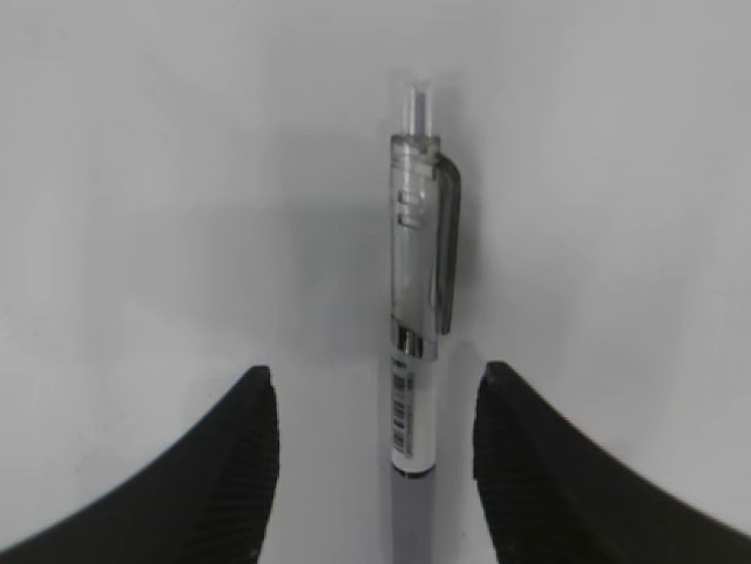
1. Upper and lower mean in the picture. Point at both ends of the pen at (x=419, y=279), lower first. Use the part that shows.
(x=413, y=478) and (x=425, y=85)
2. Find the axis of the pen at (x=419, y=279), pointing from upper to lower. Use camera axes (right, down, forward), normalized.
x=-0.02, y=0.97, z=0.25
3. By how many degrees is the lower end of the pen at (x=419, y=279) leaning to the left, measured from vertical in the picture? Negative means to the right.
2
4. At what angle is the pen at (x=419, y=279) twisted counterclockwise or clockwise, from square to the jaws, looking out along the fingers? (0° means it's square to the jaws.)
Clockwise by 1°
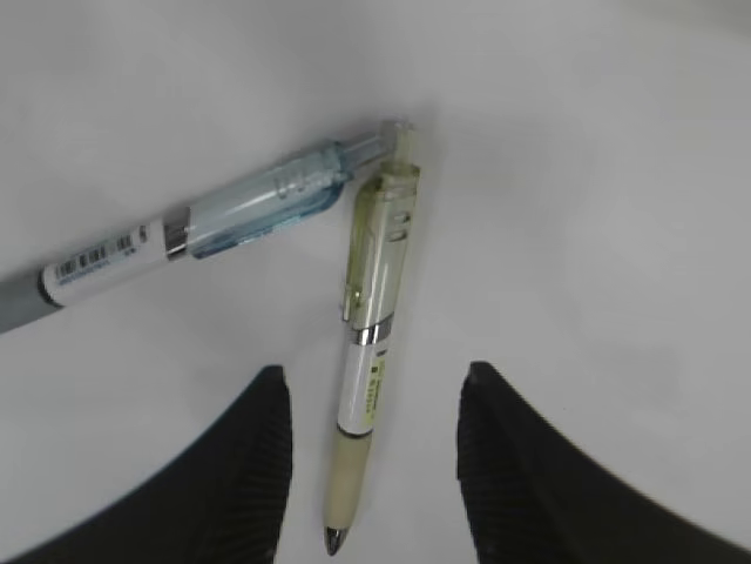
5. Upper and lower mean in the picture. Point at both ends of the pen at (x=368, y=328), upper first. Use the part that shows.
(x=397, y=122) and (x=336, y=555)
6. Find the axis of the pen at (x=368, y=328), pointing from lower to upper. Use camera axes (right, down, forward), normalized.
x=0.13, y=-0.91, z=-0.39
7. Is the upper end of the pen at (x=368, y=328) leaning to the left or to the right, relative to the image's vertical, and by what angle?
To the right by 8°
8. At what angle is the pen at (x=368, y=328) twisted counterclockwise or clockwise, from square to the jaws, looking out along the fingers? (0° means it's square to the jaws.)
Clockwise by 7°
